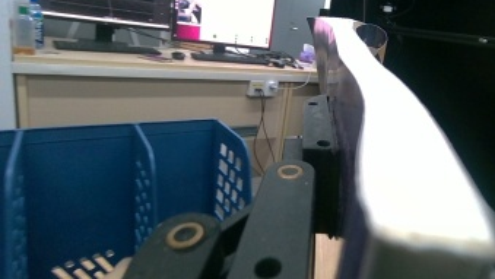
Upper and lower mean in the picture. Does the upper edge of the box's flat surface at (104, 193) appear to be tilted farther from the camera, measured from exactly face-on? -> Nope.
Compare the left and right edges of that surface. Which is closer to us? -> The left edge.
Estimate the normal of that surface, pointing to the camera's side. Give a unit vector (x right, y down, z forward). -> (0.46, 0.34, -0.82)
